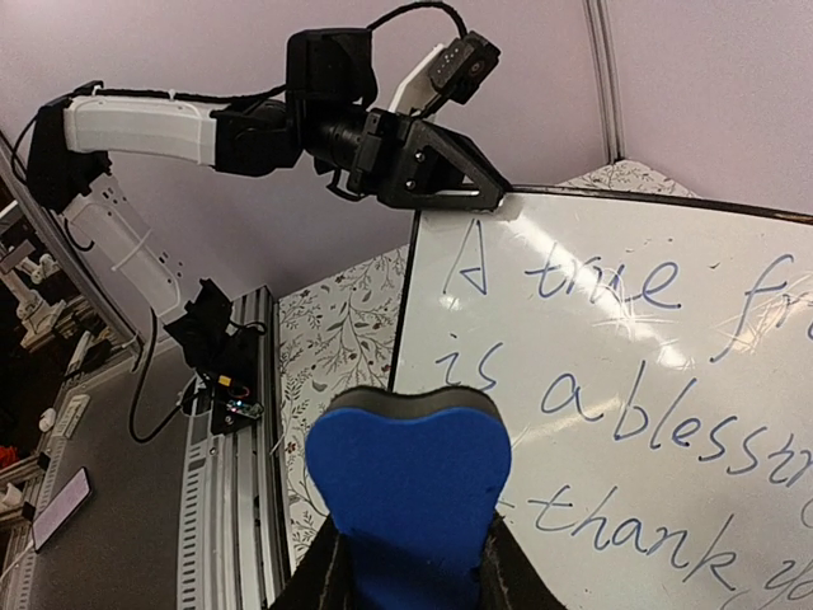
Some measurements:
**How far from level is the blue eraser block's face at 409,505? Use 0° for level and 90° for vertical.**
60 degrees

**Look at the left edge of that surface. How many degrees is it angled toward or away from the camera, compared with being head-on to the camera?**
away by 3 degrees

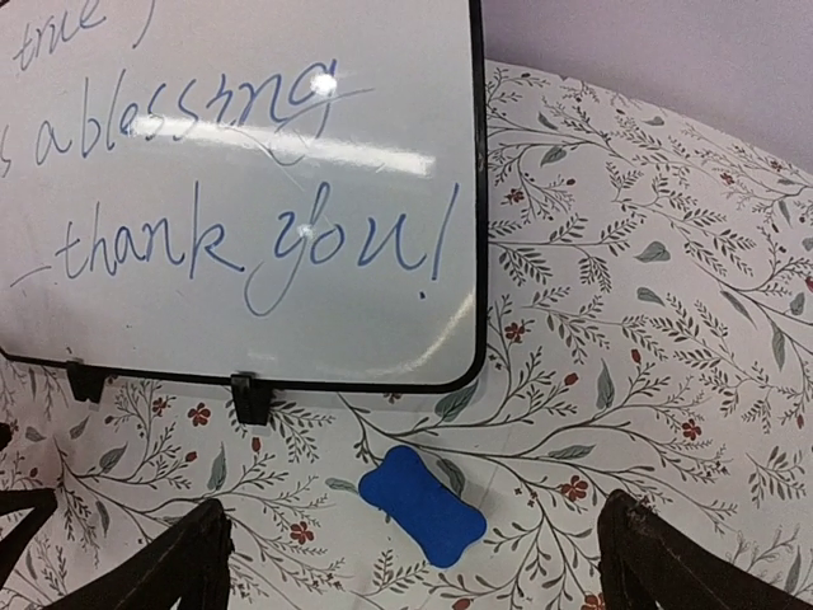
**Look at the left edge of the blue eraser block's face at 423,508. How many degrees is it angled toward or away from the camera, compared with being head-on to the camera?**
away by 3 degrees

